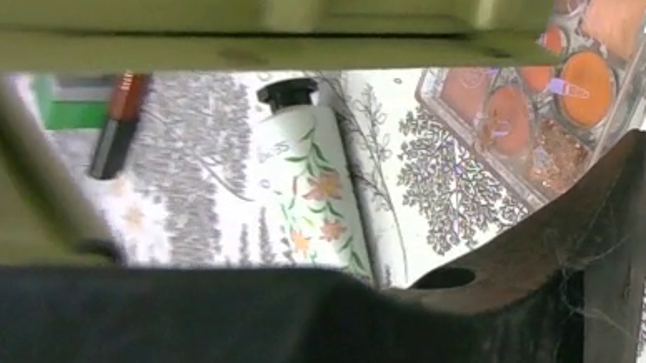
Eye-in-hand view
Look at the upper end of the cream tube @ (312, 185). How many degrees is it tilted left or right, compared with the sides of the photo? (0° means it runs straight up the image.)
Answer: 17° left
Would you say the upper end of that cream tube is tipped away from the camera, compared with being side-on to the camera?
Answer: yes
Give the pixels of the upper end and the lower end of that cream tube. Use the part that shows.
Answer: (281, 80) and (344, 291)
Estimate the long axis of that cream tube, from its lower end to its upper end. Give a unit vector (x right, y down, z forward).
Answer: (-0.29, -0.94, 0.17)
